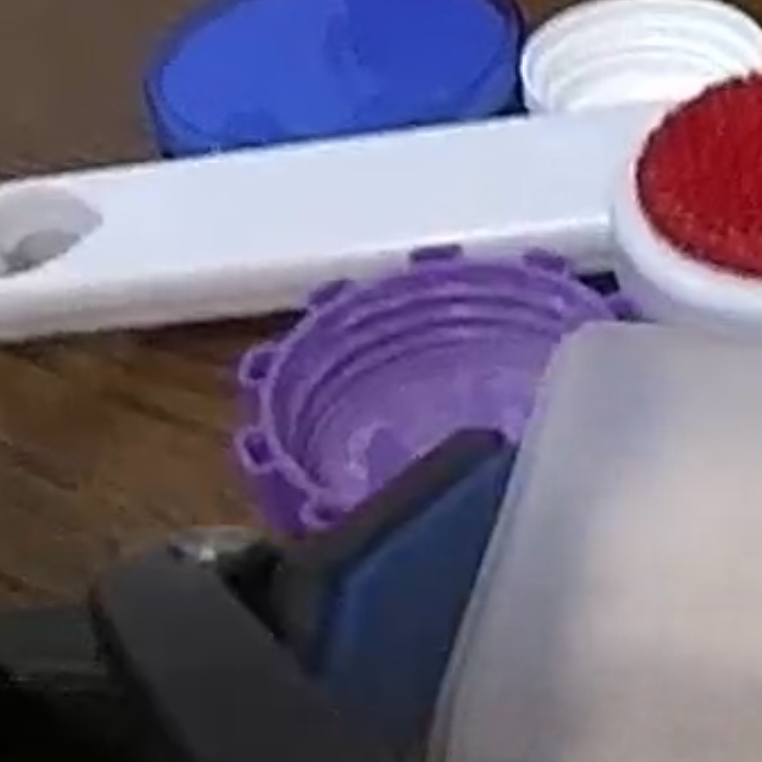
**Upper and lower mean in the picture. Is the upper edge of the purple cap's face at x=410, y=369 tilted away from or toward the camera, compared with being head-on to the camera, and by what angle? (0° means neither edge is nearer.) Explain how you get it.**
Normal (right, down, forward): [-0.18, -0.67, -0.72]
Result: away by 43 degrees

